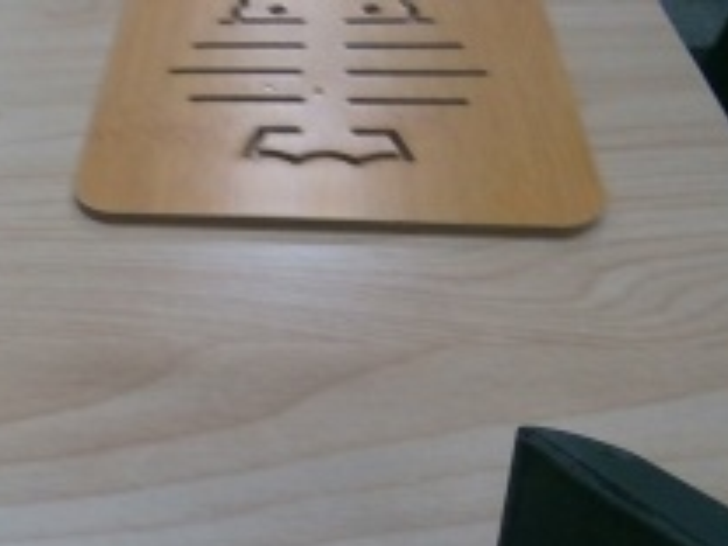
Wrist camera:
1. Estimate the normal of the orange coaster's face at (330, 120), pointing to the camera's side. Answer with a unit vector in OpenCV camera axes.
(0.14, -0.70, -0.70)
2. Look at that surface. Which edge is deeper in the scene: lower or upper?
Upper
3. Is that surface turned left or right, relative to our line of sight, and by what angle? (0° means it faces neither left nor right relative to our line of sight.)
9 degrees right
